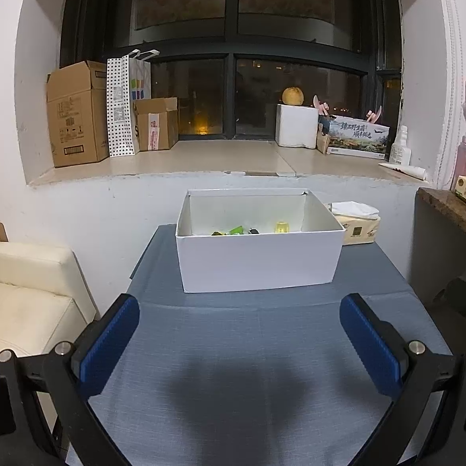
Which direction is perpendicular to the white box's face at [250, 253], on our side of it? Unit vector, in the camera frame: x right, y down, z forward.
x=0.07, y=0.53, z=-0.84
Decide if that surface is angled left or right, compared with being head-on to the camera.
right
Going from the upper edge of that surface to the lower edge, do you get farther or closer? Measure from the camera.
farther
